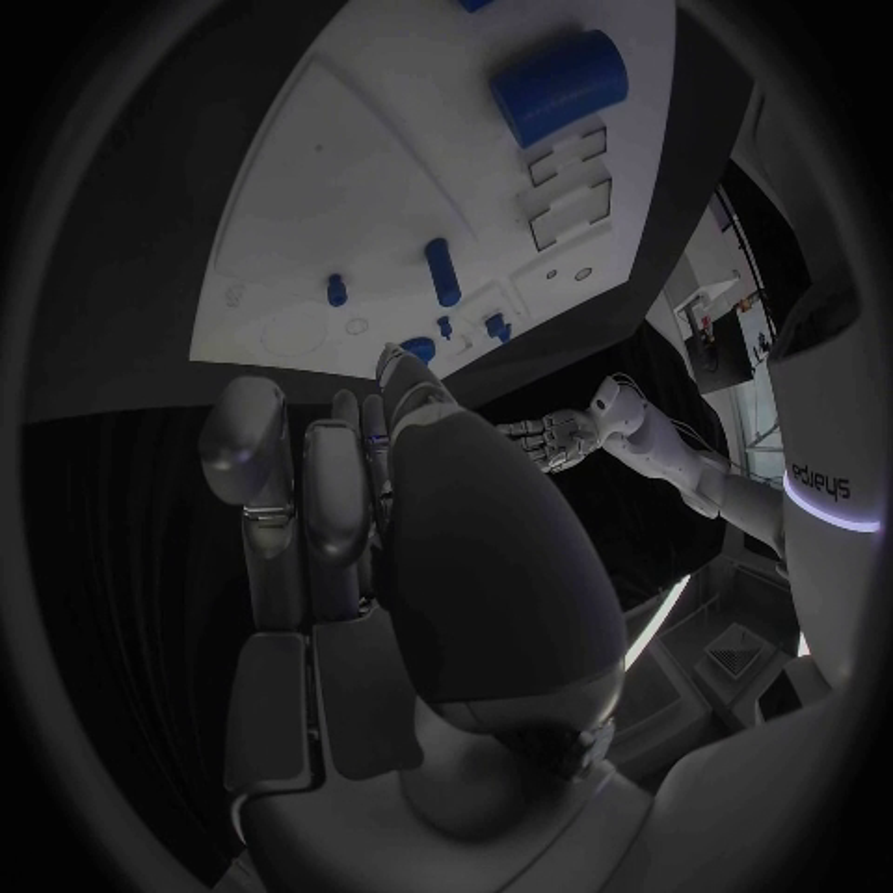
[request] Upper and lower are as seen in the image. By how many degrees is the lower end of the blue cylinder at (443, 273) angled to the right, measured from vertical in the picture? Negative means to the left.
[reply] 16
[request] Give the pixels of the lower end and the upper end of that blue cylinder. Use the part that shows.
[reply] (452, 306) and (433, 240)
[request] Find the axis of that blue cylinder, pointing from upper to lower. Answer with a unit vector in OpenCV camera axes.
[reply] [0.29, 0.96, 0.01]
